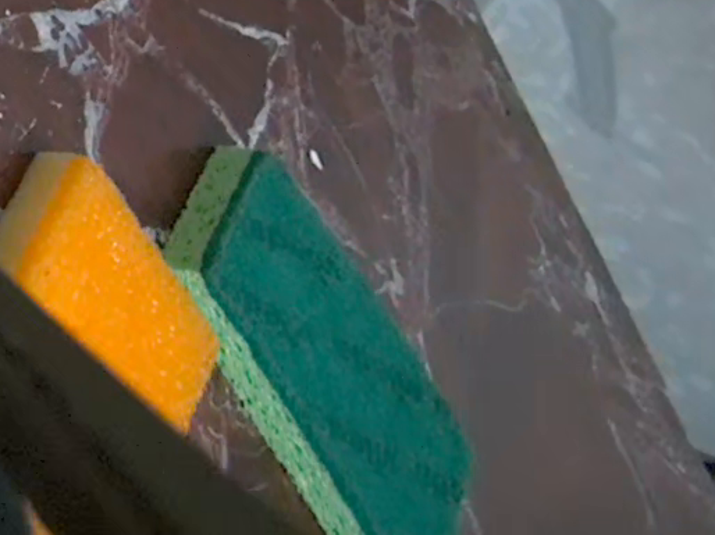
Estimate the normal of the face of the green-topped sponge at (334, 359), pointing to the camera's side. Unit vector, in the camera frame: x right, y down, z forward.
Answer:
(0.88, -0.10, -0.47)
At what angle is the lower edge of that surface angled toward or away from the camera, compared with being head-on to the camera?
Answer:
5° toward the camera.
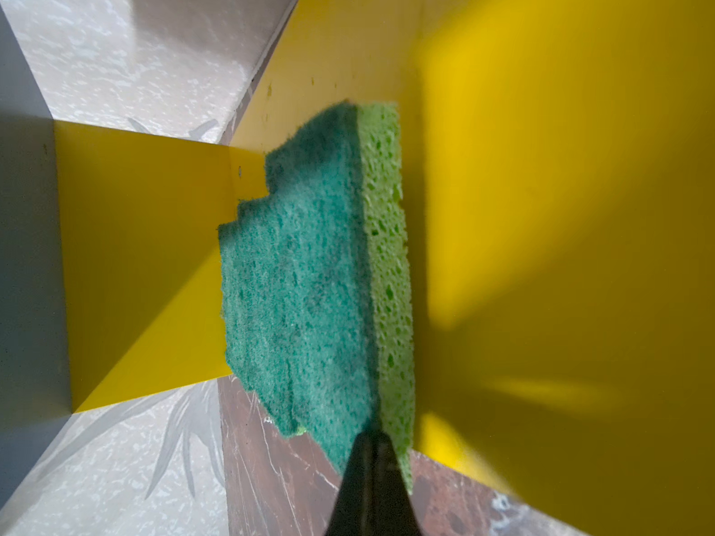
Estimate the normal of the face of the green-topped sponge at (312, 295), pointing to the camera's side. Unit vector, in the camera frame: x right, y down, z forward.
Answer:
(-0.83, 0.07, -0.56)
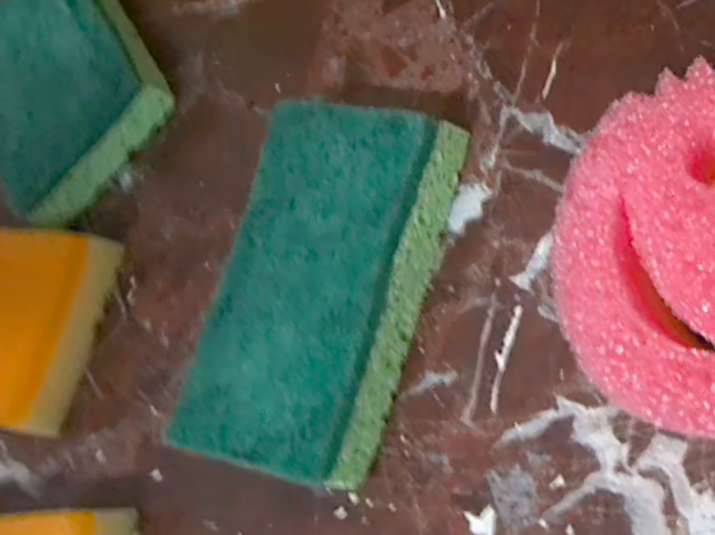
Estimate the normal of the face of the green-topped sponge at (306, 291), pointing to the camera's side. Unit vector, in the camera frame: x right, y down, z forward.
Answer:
(-0.69, -0.25, -0.68)
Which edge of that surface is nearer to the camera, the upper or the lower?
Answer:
The lower edge.
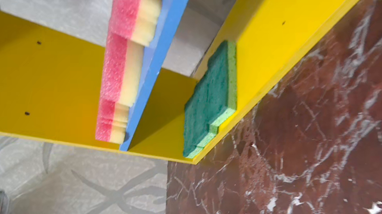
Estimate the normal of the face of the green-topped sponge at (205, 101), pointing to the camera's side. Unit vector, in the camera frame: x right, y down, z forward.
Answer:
(-0.94, -0.21, -0.27)
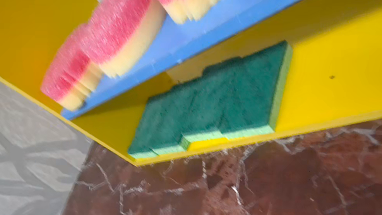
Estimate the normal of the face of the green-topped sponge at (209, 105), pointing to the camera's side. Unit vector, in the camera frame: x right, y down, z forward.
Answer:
(-0.65, -0.58, -0.49)
